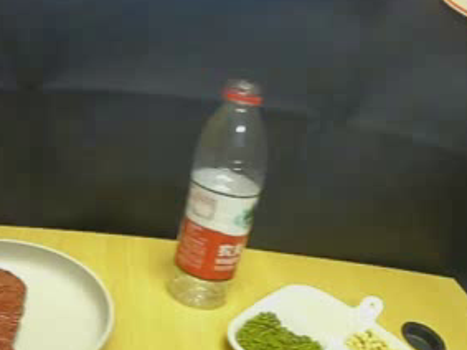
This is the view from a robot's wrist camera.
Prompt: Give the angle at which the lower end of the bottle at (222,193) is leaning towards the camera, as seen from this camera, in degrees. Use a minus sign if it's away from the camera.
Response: -12

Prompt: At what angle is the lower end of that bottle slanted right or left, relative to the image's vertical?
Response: left by 13 deg

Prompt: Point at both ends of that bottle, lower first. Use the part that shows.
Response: (191,305) and (244,81)

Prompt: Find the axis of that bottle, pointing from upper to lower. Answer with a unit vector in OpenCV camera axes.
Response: (-0.23, 0.96, 0.15)

